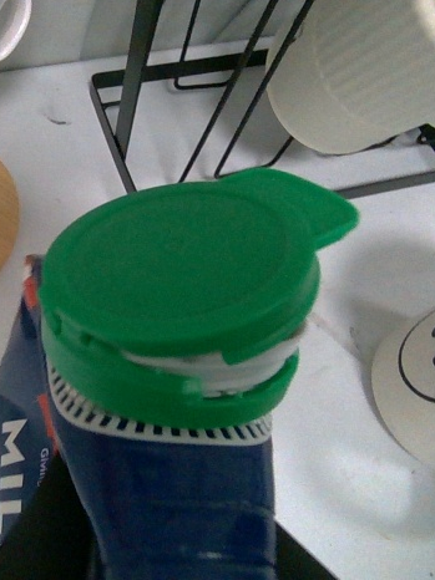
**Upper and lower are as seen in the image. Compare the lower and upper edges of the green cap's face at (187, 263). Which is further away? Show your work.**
Normal (right, down, forward): (-0.05, -0.69, -0.72)
Result: Upper.

